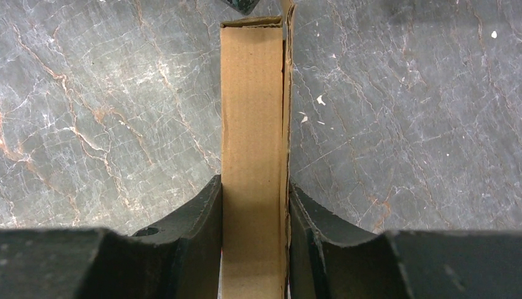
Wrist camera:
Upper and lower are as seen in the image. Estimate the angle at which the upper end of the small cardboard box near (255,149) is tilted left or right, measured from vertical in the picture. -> 0°
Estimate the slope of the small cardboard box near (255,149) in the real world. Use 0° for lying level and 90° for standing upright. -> 3°
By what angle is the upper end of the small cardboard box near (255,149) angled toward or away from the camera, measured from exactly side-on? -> toward by 2°
